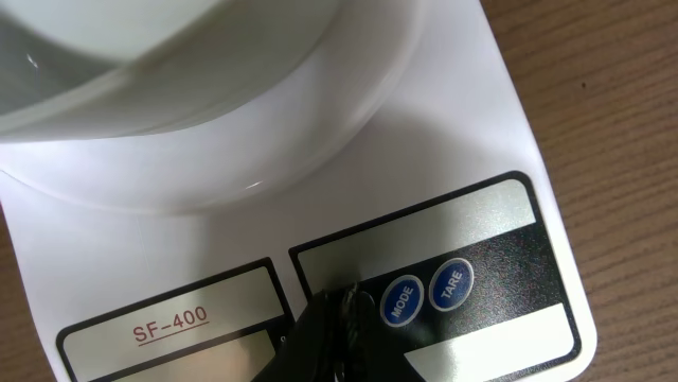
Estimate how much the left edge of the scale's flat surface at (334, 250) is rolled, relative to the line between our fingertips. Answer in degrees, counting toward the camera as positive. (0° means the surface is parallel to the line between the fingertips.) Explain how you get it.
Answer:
Normal (right, down, forward): [-0.04, 0.03, -1.00]
Line between the fingertips: [1.00, 0.01, -0.01]
Result: -2
